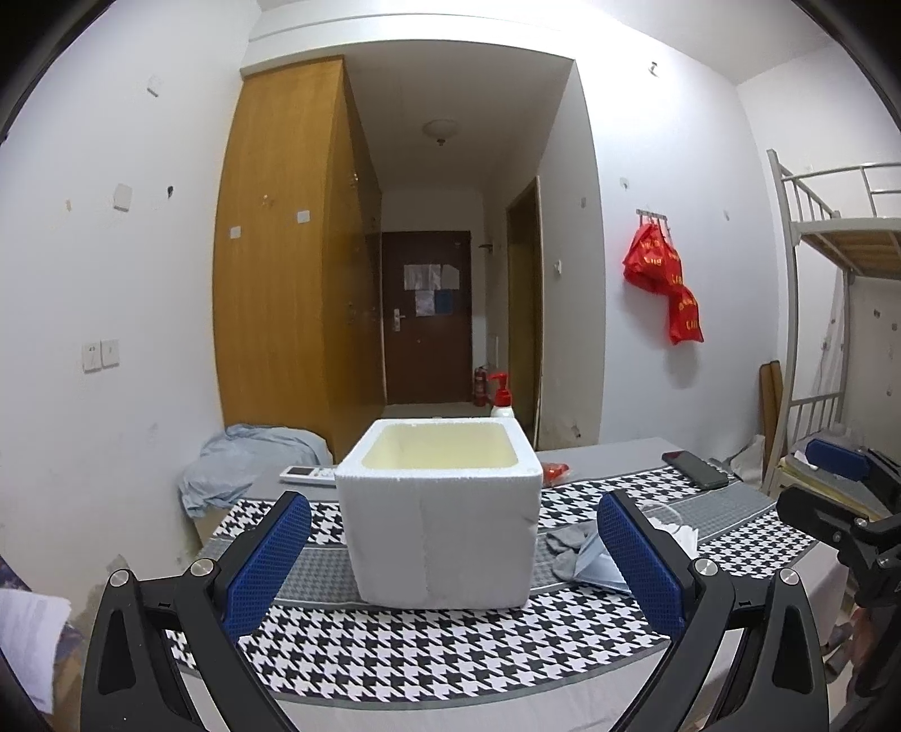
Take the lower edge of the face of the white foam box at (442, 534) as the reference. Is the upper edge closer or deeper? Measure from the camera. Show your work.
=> Normal (right, down, forward): (-0.02, 0.13, -0.99)
Result: closer
